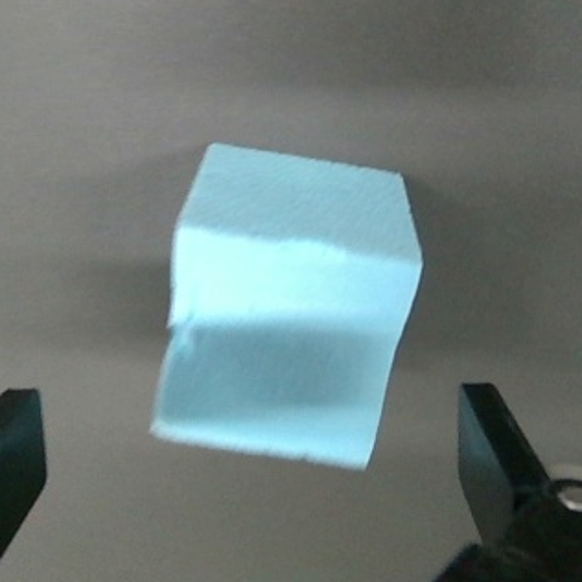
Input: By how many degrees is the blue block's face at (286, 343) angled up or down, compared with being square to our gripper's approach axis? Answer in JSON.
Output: {"direction": "down", "degrees": 10}
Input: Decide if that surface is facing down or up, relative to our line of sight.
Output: down
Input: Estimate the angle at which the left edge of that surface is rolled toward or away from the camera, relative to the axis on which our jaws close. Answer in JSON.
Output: {"direction": "away", "degrees": 2}
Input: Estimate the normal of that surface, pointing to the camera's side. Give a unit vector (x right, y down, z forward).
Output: (-0.05, 0.43, -0.90)
